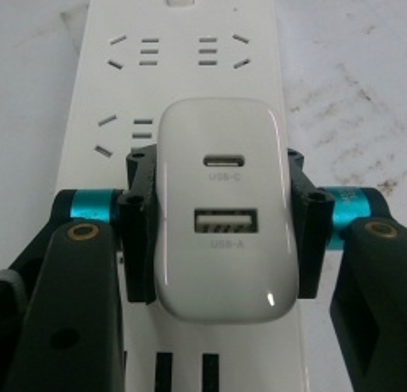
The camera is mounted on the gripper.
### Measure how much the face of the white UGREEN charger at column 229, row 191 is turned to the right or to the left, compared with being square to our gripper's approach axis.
5° left

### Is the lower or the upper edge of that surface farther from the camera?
Upper

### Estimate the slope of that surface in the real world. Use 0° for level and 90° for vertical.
4°

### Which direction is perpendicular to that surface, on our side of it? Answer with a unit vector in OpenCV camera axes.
x=0.00, y=-0.31, z=-0.95

